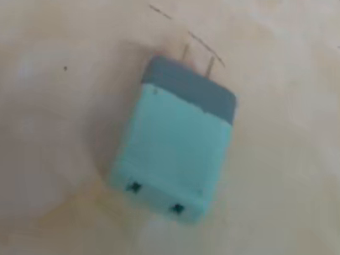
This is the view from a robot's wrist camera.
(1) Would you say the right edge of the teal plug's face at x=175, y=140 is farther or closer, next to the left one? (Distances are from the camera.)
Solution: farther
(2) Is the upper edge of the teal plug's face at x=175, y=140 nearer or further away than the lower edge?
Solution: further away
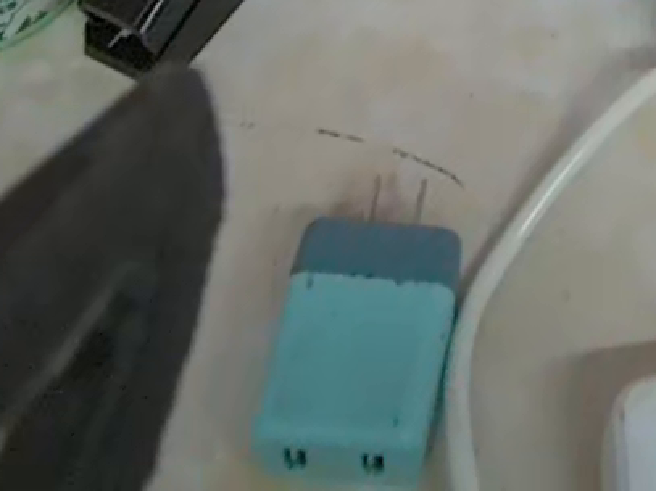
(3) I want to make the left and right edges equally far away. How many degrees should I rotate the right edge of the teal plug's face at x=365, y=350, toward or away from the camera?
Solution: turn it 5 deg away from the camera
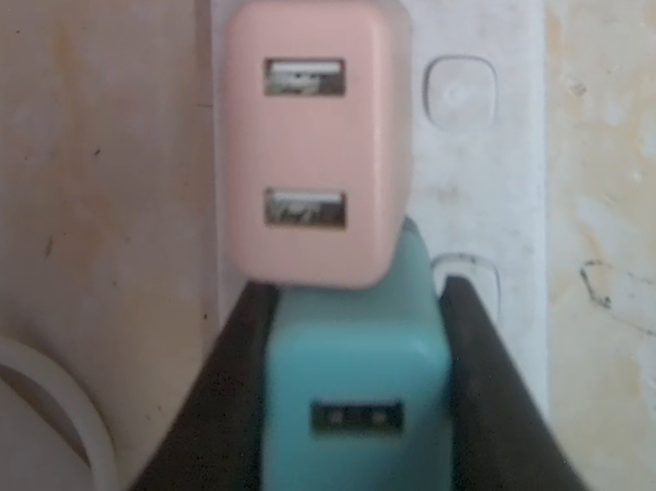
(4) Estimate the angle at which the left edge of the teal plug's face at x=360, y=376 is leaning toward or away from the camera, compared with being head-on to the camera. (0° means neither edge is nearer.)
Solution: 0 deg
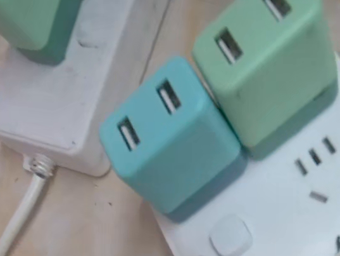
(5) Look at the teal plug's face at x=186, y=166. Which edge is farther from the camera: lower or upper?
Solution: lower
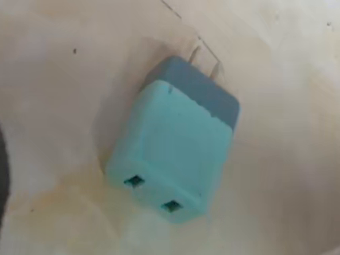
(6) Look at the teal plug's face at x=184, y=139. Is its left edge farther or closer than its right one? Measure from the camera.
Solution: closer
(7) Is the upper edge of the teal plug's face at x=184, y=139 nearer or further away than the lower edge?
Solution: further away
